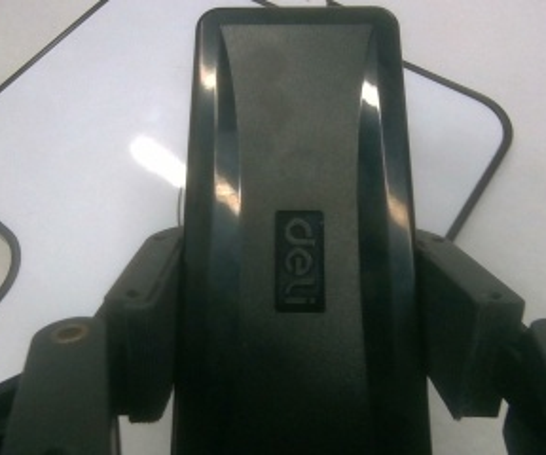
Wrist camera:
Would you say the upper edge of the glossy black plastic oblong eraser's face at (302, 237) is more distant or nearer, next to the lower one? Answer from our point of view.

more distant

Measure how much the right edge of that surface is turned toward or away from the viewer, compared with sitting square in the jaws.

4 degrees toward the viewer

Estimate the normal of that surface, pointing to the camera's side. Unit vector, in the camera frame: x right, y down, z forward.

x=-0.02, y=-0.21, z=-0.98

